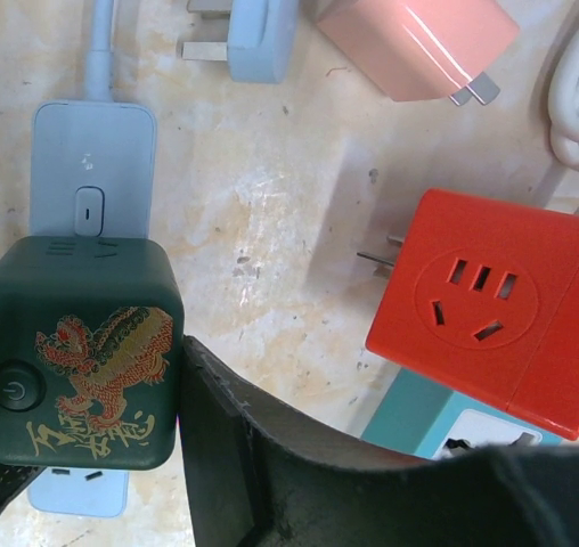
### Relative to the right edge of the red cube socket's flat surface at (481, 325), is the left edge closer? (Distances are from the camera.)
Nope.

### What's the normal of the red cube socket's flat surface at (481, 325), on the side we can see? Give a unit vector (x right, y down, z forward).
[-0.48, 0.01, -0.88]

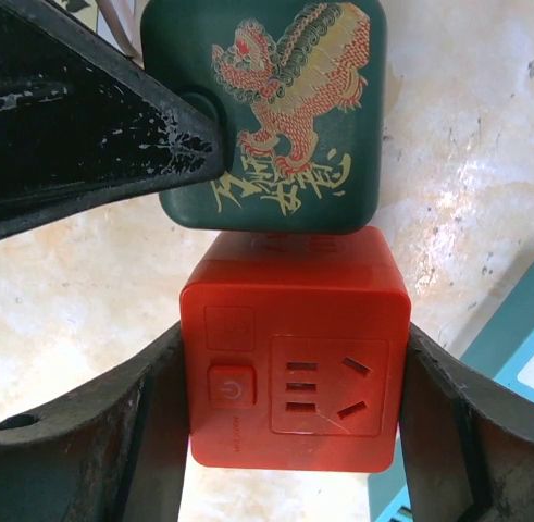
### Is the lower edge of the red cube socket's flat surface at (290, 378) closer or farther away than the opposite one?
Farther away.

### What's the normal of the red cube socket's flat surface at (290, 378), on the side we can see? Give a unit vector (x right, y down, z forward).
[-0.09, 0.32, -0.94]

